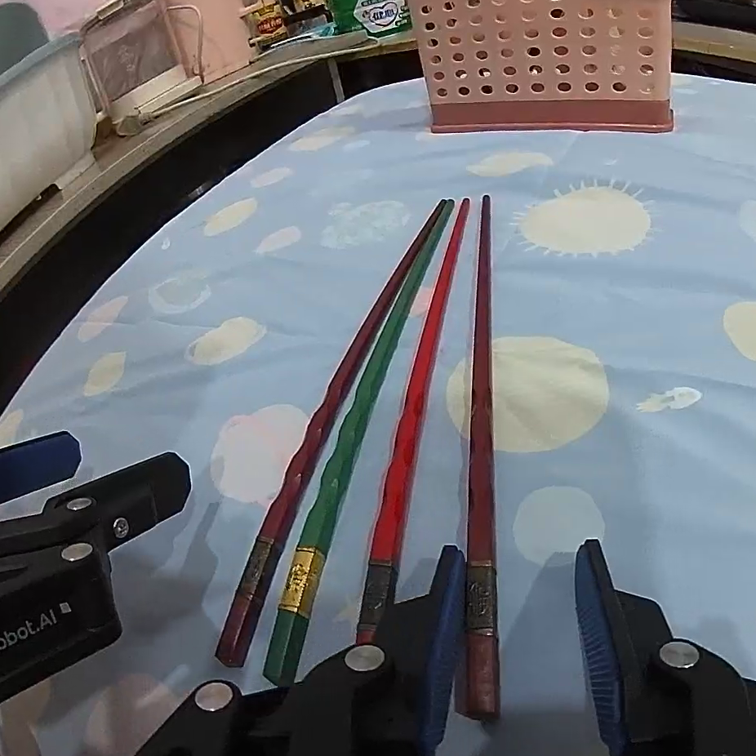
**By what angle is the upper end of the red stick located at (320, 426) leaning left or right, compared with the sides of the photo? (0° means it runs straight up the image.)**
25° right

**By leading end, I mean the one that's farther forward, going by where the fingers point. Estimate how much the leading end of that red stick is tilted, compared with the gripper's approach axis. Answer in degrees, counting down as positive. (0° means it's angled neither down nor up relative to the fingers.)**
-39

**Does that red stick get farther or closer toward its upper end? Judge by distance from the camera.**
farther

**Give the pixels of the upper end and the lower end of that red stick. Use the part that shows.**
(444, 199) and (228, 666)

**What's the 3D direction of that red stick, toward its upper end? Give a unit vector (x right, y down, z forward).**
[0.33, -0.73, 0.60]

